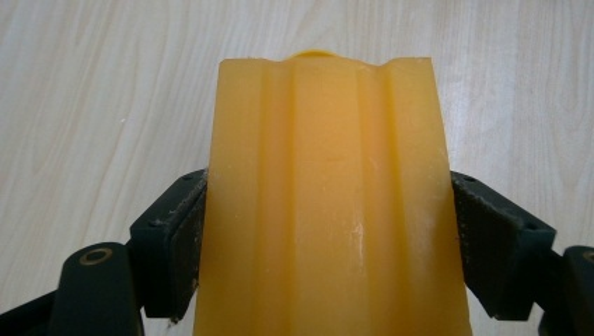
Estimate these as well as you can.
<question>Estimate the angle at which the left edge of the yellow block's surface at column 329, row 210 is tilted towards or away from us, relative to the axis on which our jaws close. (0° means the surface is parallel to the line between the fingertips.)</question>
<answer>1 degree away from us</answer>
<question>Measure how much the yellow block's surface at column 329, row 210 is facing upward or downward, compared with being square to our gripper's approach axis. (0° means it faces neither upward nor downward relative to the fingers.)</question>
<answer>31 degrees upward</answer>
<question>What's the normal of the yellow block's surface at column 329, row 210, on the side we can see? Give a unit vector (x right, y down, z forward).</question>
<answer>[-0.01, -0.24, -0.97]</answer>
